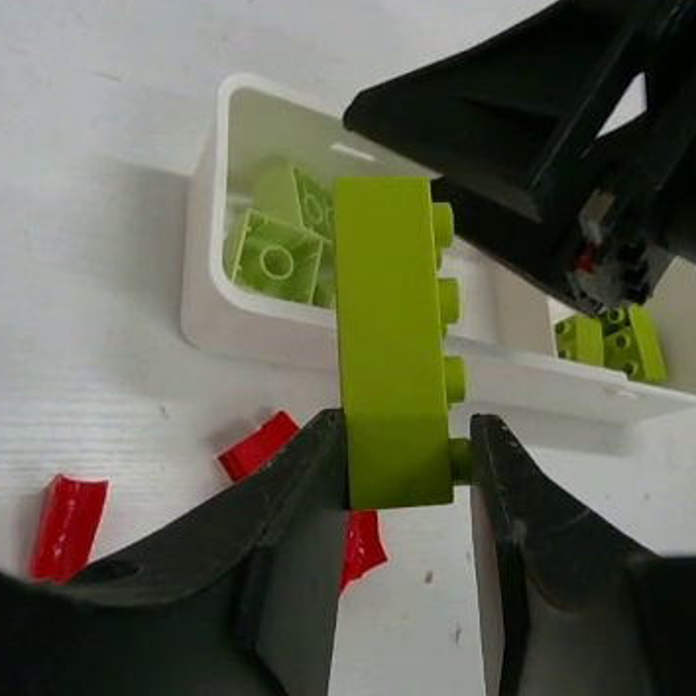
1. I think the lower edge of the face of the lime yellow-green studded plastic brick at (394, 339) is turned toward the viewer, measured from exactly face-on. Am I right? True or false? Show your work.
Normal (right, down, forward): x=-0.06, y=-0.18, z=-0.98
Result: true
